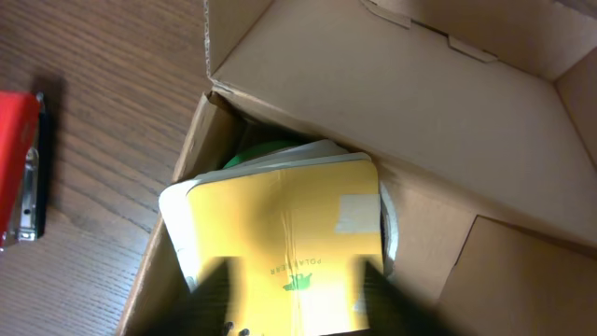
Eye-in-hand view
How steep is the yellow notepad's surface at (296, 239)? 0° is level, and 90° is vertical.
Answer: 7°.
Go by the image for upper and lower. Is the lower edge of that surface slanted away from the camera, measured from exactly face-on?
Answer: Yes.
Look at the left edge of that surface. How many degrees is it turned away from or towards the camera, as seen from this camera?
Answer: 9° towards.
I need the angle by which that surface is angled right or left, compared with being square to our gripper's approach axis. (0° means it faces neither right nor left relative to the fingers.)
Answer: 10° right.
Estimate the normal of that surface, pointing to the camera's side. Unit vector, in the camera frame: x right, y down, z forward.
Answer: (0.16, 0.10, -0.98)
